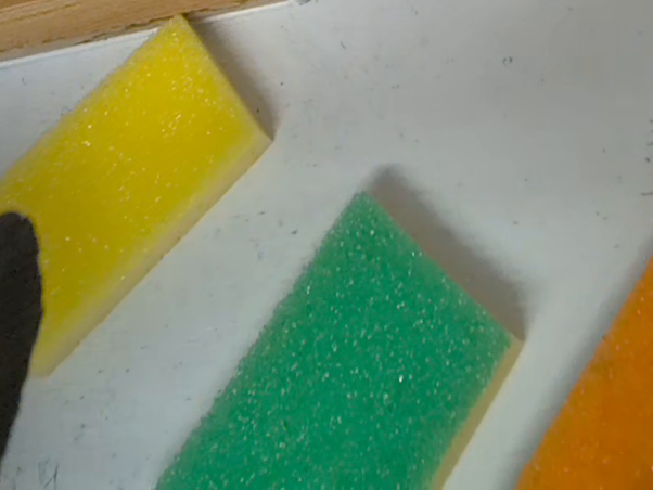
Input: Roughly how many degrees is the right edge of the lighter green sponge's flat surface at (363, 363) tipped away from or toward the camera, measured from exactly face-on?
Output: 17° toward
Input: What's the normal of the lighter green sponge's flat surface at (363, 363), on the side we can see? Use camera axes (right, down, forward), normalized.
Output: x=-0.34, y=-0.11, z=-0.93
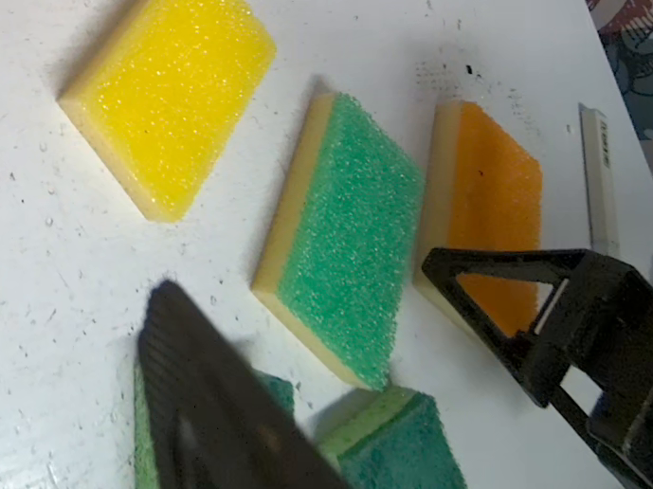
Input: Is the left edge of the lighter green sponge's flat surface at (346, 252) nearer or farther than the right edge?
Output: nearer
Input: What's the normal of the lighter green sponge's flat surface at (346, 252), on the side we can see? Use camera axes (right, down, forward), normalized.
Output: x=0.79, y=-0.03, z=-0.61
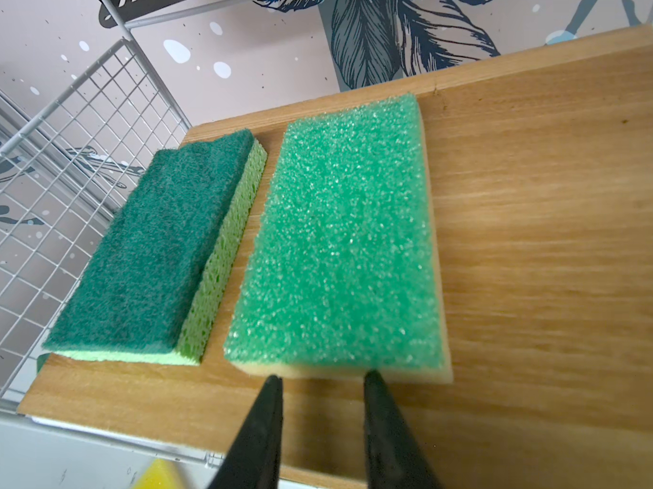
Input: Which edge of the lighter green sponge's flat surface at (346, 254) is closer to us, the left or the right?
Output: right
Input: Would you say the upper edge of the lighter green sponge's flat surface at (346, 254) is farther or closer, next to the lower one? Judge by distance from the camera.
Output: farther
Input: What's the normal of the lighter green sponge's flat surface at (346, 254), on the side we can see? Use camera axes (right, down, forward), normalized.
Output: x=-0.30, y=-0.52, z=-0.80
